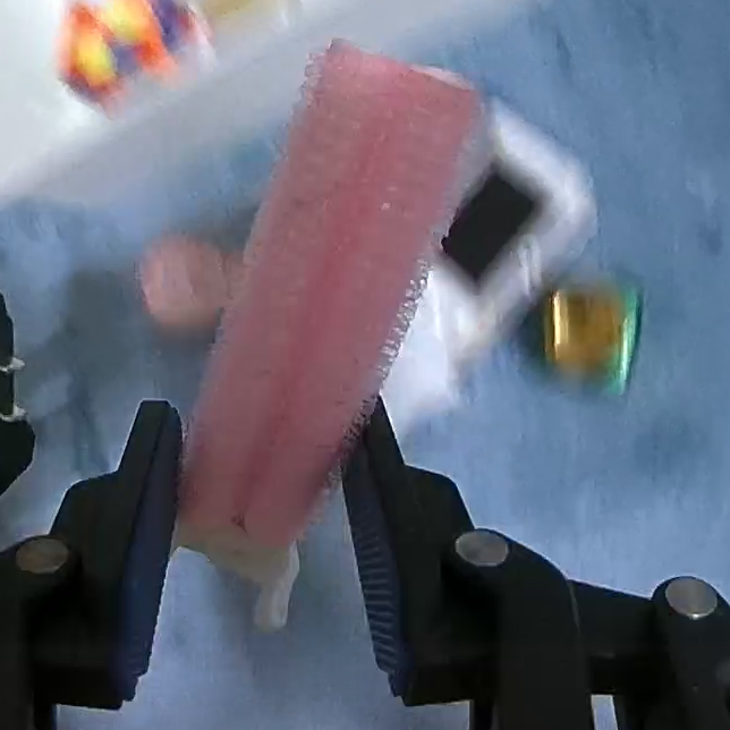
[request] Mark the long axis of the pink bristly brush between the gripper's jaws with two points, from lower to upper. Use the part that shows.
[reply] column 205, row 604 and column 407, row 60
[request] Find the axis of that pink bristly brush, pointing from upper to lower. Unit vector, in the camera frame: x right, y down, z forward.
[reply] [-0.35, 0.87, 0.34]
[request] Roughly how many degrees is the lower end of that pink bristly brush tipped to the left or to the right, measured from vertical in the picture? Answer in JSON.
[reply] {"direction": "left", "degrees": 20}
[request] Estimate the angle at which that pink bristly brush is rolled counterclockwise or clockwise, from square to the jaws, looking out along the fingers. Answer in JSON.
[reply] {"direction": "CW", "degrees": 18}
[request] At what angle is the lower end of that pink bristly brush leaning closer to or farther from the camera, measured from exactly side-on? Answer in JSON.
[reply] {"direction": "farther", "degrees": 23}
